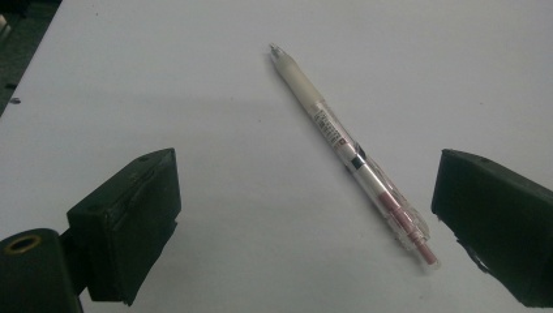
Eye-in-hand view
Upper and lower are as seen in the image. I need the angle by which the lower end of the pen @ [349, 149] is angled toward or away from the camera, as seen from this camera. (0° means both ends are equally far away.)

18 deg toward

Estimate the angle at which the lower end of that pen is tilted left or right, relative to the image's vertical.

38 deg right

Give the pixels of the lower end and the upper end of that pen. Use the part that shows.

[439, 266] and [269, 46]

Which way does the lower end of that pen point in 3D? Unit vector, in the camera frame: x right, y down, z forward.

(0.50, 0.78, -0.38)

